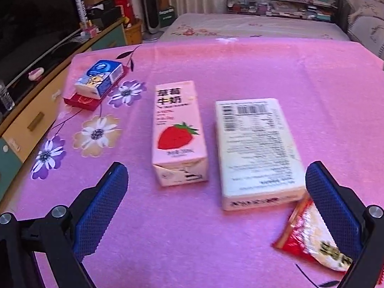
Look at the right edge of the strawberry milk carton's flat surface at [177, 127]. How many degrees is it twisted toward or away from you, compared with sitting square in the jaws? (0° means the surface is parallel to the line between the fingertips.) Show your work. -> Normal (right, down, forward): [-0.10, -0.65, -0.75]
Line between the fingertips: [1.00, 0.01, -0.09]
Result: 2° toward
